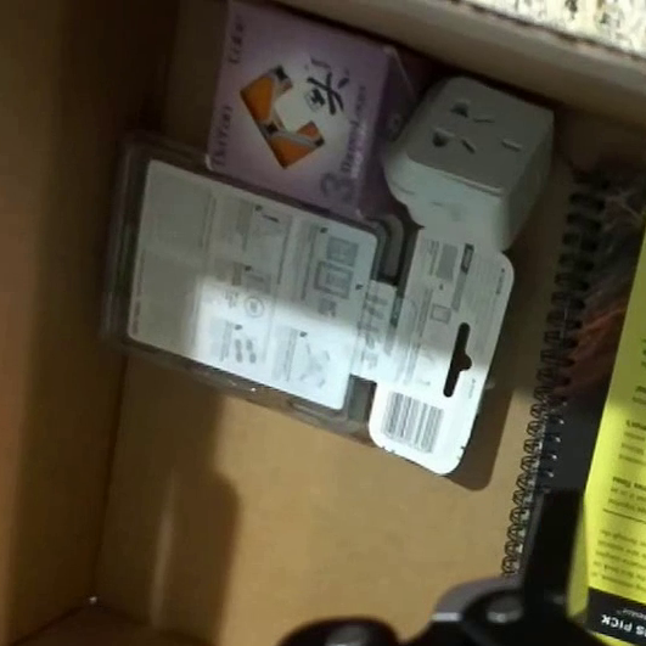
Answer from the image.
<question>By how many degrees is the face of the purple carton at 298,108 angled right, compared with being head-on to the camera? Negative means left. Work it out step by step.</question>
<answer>Normal (right, down, forward): [-0.43, 0.09, -0.90]
Result: -26</answer>
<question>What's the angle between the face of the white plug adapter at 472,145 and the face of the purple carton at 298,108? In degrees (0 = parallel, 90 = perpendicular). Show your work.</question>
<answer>Normal (right, down, forward): [-0.12, -0.47, -0.87]
Other normal: [-0.43, 0.09, -0.90]
Result: 37 deg</answer>
